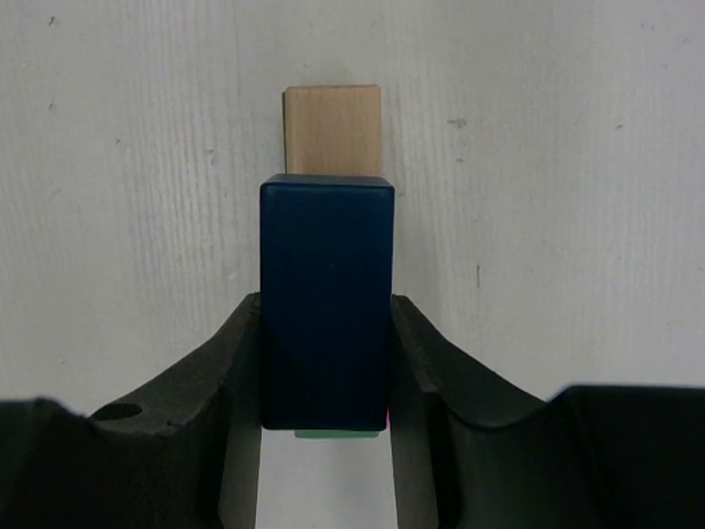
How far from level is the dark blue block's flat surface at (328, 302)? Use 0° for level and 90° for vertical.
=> 5°
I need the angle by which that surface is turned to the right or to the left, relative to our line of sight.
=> 0°
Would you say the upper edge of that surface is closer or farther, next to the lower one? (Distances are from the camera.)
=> closer
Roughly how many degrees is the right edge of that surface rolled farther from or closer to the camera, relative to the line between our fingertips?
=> farther from the camera by 1°
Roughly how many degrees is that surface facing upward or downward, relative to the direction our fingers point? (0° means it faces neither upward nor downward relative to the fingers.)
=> upward by 46°
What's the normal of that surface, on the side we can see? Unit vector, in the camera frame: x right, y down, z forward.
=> (0.05, 0.15, -0.99)
